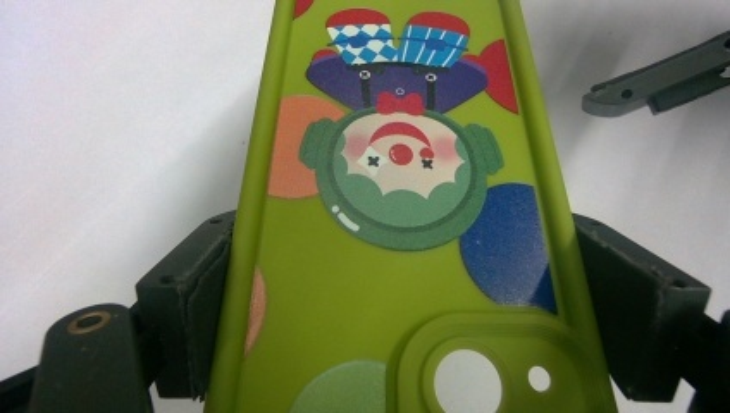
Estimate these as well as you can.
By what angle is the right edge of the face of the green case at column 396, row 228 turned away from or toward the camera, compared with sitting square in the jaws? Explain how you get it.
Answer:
Normal (right, down, forward): x=-0.02, y=-0.39, z=-0.92
Line between the fingertips: x=1.00, y=0.01, z=0.00
Result: Toward the camera by 1 deg
